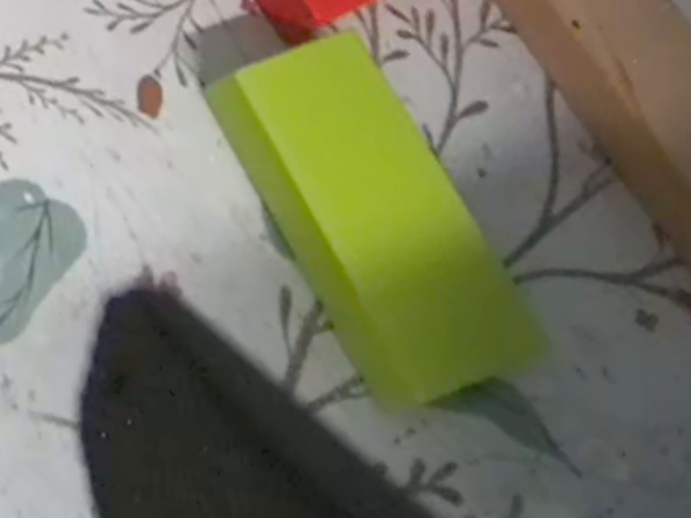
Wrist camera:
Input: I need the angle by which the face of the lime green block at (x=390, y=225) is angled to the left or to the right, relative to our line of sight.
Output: right by 30 degrees
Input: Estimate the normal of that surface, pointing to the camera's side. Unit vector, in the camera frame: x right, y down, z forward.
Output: x=0.46, y=-0.19, z=-0.87
